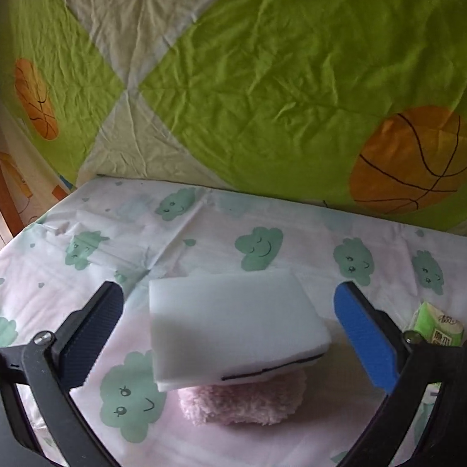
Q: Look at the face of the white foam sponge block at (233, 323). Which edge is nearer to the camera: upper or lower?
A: Lower
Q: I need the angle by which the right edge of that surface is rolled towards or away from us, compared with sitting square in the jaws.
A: 4° away
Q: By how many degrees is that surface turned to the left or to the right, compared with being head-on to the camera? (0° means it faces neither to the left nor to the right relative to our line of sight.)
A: 7° right
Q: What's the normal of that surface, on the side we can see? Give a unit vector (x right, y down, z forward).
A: x=0.10, y=-0.77, z=-0.63
